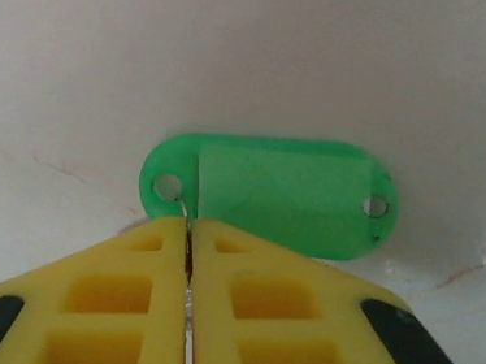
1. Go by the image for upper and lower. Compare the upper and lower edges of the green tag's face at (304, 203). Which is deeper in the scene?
Lower
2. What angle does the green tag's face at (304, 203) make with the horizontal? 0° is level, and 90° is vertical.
5°
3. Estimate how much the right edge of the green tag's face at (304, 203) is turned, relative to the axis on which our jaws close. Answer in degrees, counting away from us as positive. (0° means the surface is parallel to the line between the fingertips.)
-12
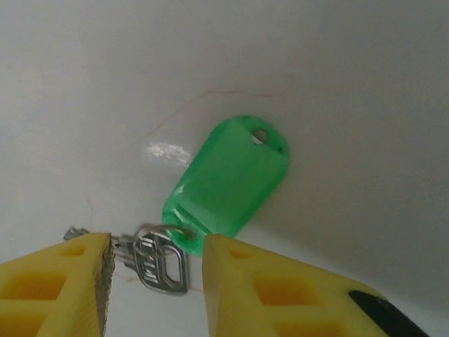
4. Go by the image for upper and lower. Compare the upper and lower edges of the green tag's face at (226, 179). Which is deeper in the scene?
Lower
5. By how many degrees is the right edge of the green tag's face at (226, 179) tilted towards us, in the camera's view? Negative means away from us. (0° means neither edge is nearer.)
15
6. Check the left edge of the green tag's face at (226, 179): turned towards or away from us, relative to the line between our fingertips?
Away
